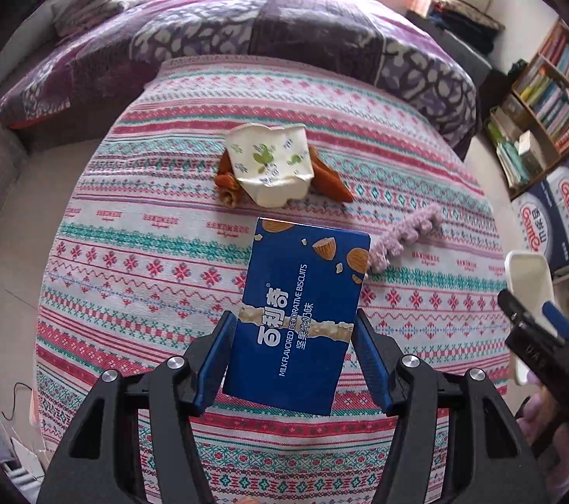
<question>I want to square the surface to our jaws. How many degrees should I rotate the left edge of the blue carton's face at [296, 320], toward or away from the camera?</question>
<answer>turn it 5° toward the camera</answer>
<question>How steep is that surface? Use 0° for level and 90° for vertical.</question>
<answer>15°</answer>
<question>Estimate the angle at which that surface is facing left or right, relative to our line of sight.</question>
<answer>3° left</answer>
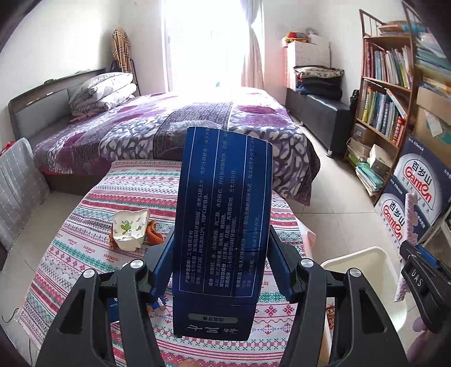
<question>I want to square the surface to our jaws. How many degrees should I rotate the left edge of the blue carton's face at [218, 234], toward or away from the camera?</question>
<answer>turn it 2° away from the camera</answer>
